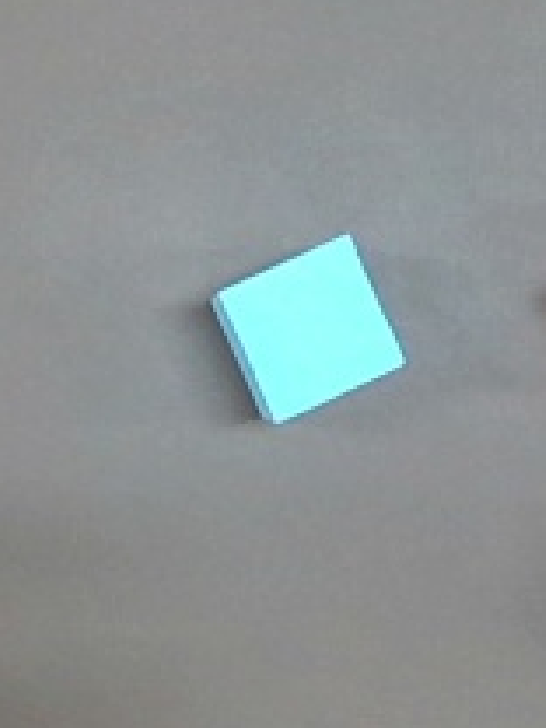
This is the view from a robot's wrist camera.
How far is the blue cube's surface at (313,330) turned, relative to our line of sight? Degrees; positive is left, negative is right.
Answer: -6
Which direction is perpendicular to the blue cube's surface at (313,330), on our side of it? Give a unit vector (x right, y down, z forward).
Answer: x=0.07, y=-0.01, z=-1.00
